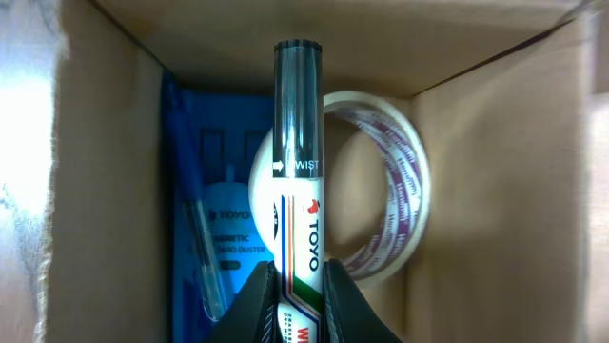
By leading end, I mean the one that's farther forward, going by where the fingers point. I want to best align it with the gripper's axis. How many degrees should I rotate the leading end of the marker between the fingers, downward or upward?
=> turn it down by 63°
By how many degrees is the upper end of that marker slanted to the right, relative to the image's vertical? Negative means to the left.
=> 0
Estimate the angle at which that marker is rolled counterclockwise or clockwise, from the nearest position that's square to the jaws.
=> CCW by 1°
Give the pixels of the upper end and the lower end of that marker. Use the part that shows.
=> [299, 40] and [299, 342]
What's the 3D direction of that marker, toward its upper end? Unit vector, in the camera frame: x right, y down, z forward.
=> [0.00, -1.00, 0.03]
